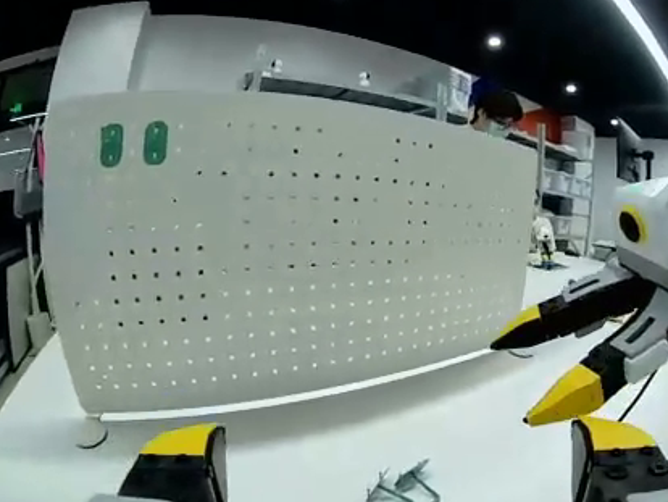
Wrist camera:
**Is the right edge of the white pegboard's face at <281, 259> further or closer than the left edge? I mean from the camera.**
further

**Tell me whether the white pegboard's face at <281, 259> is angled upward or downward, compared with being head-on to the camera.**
down

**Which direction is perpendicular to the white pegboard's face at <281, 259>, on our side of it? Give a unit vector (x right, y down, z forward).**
x=0.36, y=0.17, z=-0.92

